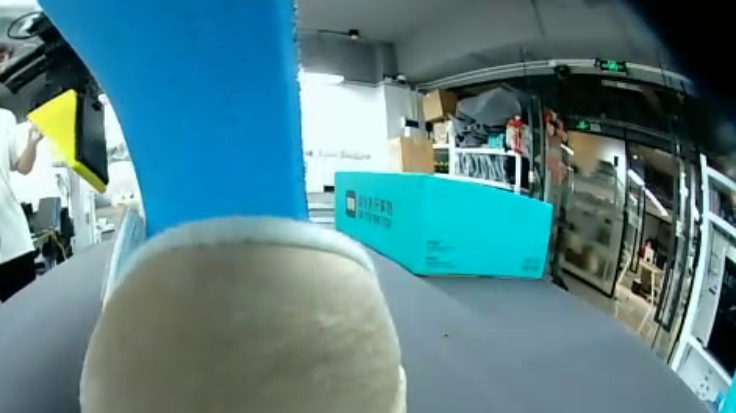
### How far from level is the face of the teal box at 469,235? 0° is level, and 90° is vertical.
89 degrees.

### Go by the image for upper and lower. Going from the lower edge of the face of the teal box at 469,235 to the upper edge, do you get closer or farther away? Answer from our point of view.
Closer.

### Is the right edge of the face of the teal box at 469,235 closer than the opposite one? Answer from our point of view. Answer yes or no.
No.

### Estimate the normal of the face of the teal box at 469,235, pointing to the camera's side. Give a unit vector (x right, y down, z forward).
(0.40, 0.11, -0.91)

